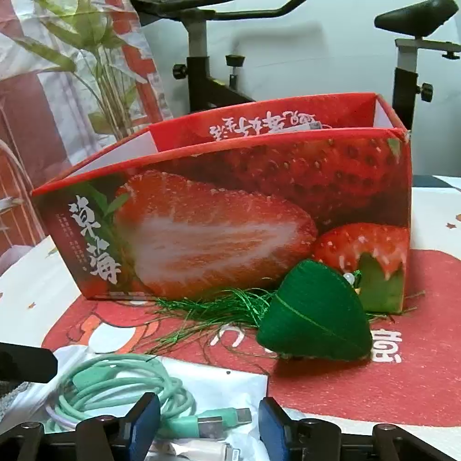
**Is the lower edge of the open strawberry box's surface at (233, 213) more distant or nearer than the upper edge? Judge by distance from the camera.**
more distant

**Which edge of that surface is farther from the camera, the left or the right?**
left

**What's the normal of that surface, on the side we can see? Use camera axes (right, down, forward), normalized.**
x=-0.33, y=0.48, z=-0.82

